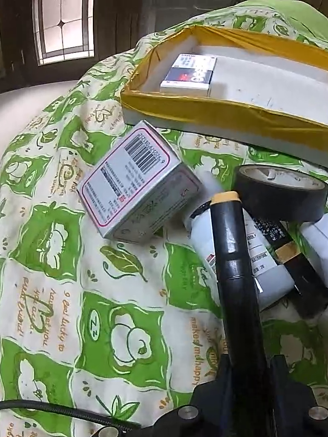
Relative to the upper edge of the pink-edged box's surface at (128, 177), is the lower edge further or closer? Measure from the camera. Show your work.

Normal (right, down, forward): x=-0.42, y=-0.21, z=-0.88
Result: closer

